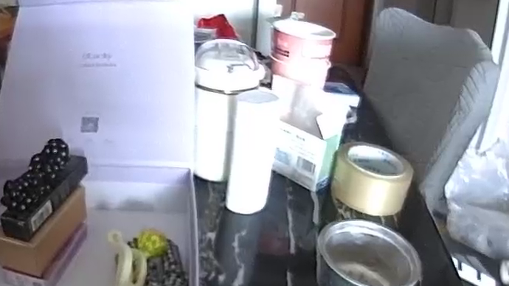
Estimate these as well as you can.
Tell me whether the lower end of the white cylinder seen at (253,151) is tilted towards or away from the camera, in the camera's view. Away
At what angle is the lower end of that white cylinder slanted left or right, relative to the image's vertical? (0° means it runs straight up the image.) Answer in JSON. {"direction": "left", "degrees": 8}
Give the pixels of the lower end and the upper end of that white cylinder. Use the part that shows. (244,214) and (261,89)
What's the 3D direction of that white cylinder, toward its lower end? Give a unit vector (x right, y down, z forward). x=-0.13, y=0.90, z=0.42
